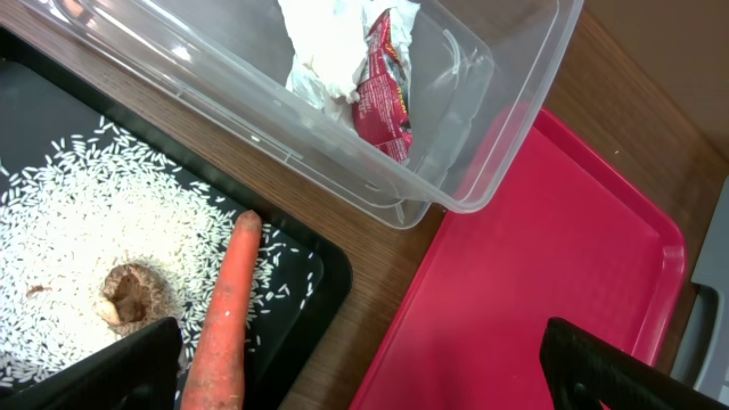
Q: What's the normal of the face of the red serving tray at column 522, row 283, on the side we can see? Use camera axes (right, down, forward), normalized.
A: x=0.33, y=-0.03, z=-0.94
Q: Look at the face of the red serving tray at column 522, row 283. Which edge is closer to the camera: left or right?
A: left
